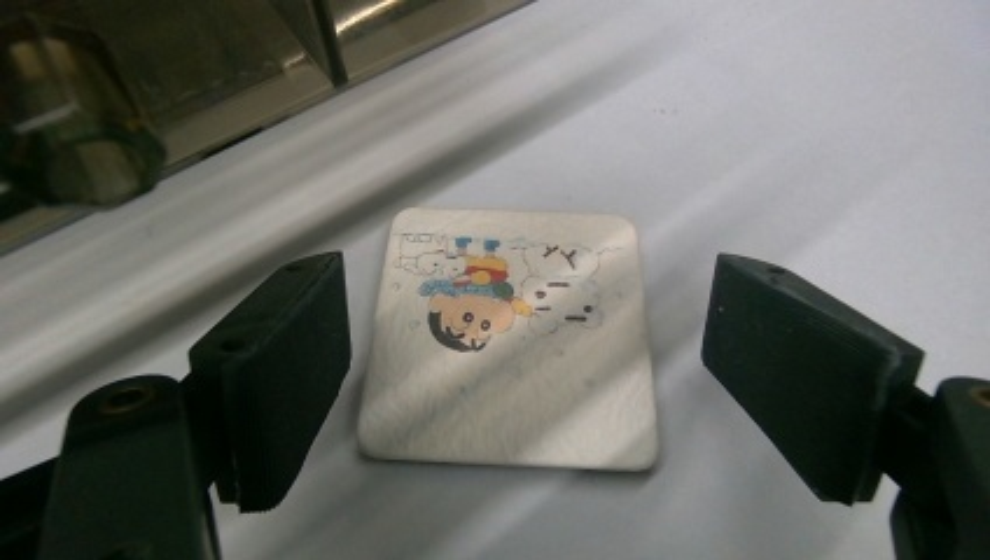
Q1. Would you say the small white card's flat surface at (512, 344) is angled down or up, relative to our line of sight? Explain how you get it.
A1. Normal (right, down, forward): x=0.00, y=-0.43, z=-0.90
Result: Up.

